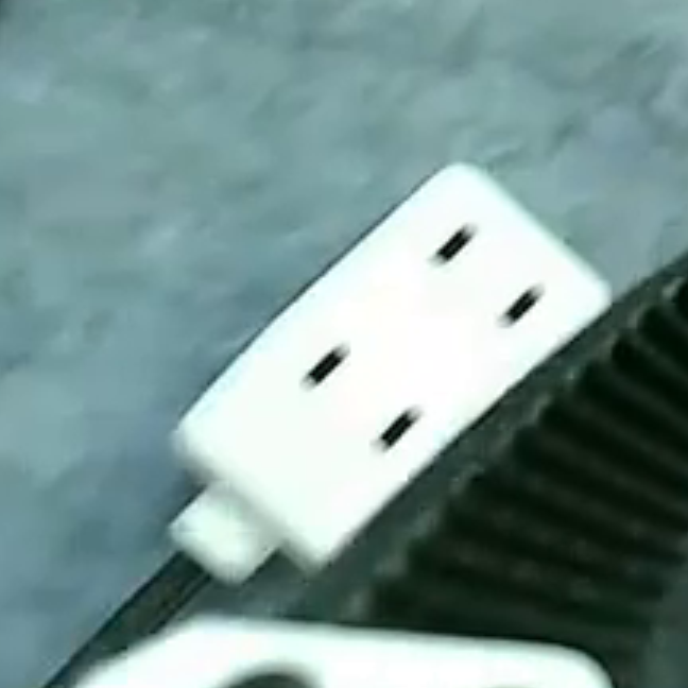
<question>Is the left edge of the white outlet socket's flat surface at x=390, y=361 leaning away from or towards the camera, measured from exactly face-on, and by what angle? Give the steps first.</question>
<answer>Normal (right, down, forward): [0.02, -0.04, -1.00]
Result: towards by 3 degrees</answer>
